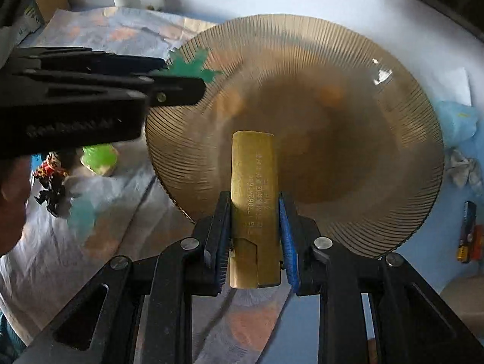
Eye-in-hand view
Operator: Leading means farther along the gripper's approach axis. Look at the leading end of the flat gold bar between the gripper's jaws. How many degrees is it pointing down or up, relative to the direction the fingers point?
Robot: up by 46 degrees
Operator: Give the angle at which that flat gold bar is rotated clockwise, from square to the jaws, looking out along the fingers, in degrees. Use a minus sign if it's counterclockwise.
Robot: -2
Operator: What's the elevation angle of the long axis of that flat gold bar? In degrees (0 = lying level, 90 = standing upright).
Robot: 3 degrees
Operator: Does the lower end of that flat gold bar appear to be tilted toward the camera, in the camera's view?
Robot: yes
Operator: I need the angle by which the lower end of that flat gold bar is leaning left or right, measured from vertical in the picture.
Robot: right by 1 degree
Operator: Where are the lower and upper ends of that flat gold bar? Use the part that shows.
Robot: <256, 288> and <252, 130>
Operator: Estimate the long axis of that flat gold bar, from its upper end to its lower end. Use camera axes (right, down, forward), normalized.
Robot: [0.00, 0.95, -0.32]
